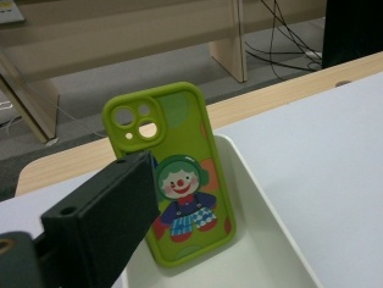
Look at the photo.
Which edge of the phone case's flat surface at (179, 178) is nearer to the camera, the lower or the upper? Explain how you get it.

Normal (right, down, forward): x=0.20, y=0.22, z=-0.96
Result: upper

